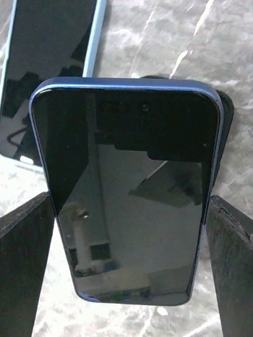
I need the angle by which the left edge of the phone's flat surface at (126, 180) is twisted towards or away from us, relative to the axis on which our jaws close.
3 degrees away from us

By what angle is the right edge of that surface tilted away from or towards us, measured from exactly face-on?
7 degrees towards us

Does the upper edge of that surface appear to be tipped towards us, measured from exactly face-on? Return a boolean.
true

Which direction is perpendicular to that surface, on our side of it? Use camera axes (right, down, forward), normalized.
(-0.10, 0.60, -0.79)

